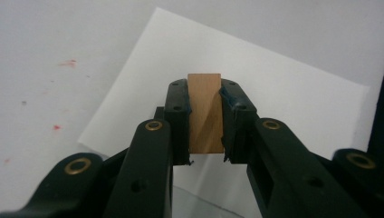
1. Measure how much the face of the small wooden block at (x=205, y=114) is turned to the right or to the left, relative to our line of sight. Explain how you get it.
Normal (right, down, forward): x=0.02, y=-0.01, z=-1.00
Result: 5 degrees right.
